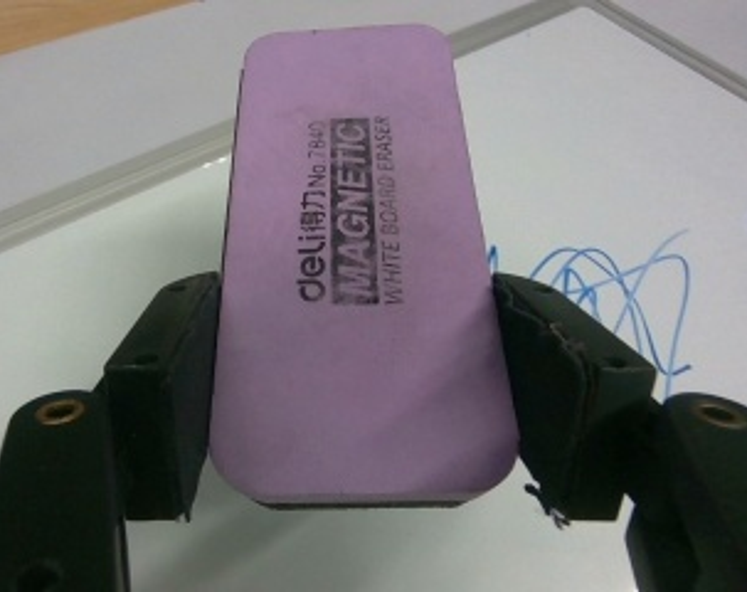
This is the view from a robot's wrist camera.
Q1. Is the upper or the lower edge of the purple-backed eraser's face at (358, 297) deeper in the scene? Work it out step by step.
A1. Normal (right, down, forward): x=0.15, y=-0.41, z=-0.90
Result: The upper edge

